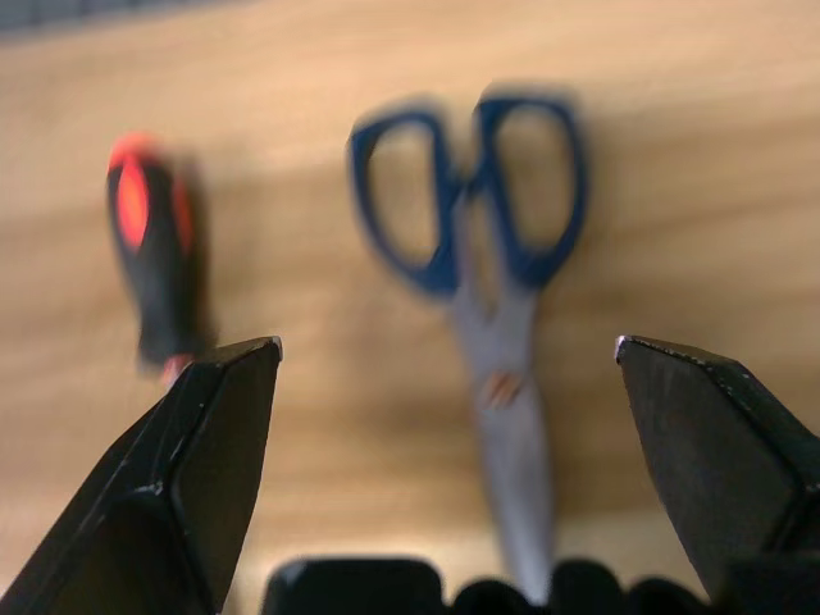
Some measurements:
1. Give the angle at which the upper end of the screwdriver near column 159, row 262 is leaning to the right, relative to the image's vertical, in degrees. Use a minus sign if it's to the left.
-11
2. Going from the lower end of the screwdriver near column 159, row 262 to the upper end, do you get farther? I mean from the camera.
yep
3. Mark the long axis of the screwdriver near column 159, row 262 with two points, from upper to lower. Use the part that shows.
column 135, row 133 and column 182, row 382
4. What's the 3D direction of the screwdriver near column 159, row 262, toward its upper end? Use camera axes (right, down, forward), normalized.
[-0.28, -0.94, 0.20]
